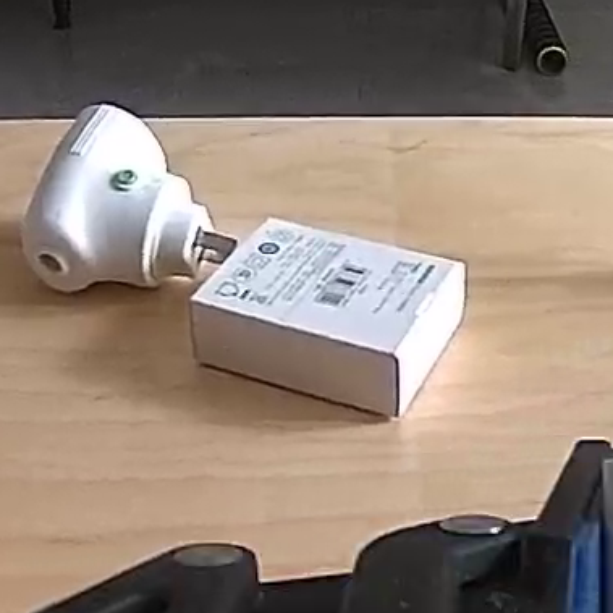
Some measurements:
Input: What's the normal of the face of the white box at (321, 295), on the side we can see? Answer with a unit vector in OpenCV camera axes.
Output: [-0.04, -0.81, -0.58]
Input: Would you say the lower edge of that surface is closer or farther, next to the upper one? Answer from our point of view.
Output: closer
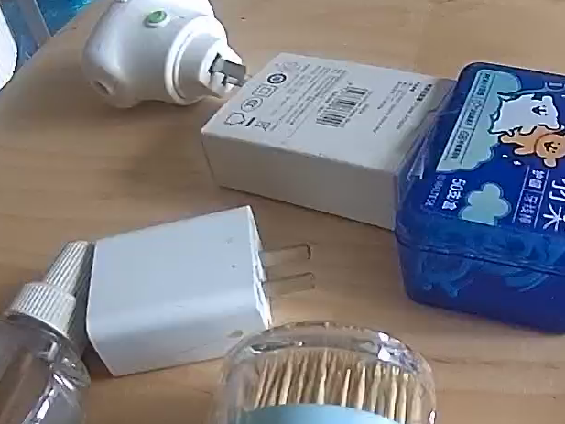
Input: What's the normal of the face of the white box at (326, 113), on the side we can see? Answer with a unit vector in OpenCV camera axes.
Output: [-0.17, -0.73, -0.66]
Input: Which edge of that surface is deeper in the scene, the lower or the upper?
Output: the upper edge
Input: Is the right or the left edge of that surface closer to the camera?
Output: the right edge
